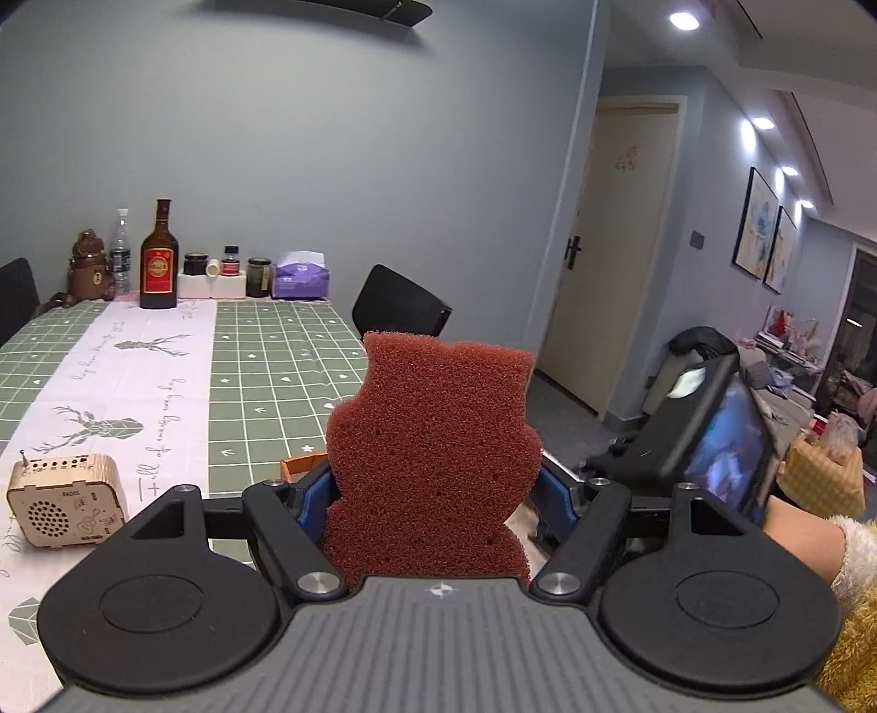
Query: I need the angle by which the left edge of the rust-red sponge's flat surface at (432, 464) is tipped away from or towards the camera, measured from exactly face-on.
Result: 3 deg towards.
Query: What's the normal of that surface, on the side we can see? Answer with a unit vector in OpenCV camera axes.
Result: [0.07, -0.02, -1.00]
